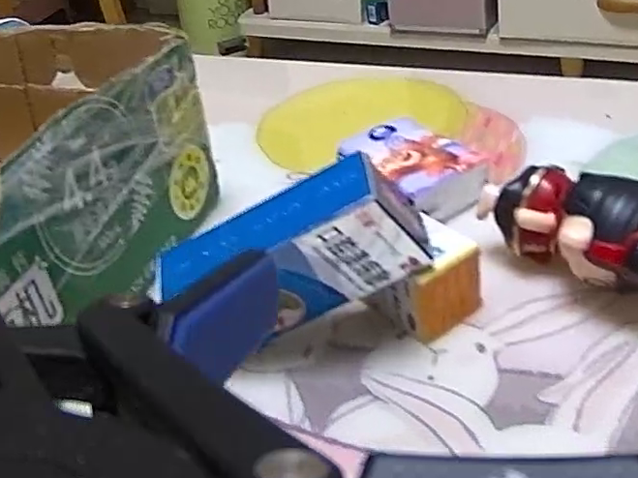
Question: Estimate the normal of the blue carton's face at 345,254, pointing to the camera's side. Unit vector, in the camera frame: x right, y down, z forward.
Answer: [0.14, 0.76, -0.64]

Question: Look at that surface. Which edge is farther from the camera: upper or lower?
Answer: Lower

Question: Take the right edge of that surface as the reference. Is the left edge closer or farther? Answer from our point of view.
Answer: Closer

